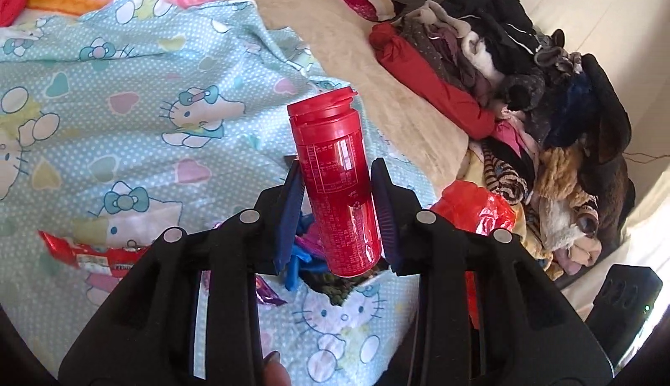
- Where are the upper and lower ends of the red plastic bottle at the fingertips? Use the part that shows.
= (x=316, y=93) and (x=359, y=275)
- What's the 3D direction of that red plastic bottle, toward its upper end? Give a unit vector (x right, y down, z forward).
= x=-0.21, y=-0.87, z=-0.45
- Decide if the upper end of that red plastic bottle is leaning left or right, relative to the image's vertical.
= Left
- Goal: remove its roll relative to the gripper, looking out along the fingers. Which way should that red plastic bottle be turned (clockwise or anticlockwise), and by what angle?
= Turn it clockwise by 12°
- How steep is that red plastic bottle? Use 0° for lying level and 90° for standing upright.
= 37°
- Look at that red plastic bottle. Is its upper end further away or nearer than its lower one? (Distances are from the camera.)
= Nearer
